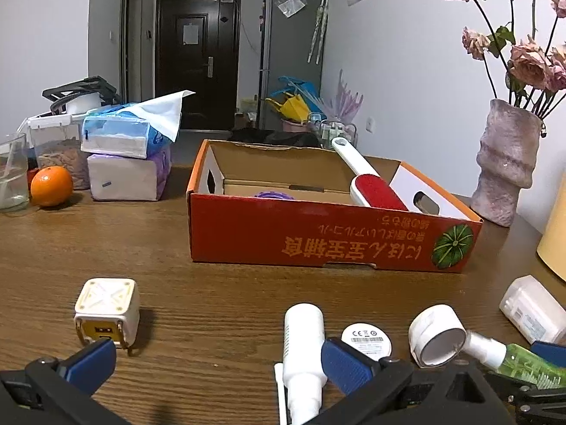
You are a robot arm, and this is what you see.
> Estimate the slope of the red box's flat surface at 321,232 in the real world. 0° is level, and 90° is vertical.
87°
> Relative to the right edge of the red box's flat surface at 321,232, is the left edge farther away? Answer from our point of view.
no
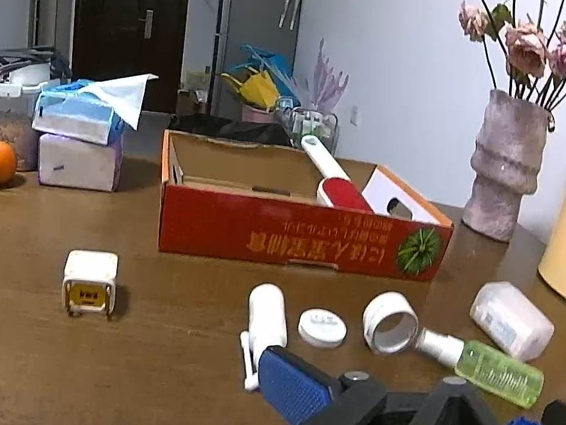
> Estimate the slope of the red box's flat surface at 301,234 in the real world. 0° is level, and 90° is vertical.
89°
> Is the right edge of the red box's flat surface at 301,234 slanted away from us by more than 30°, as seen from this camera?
no
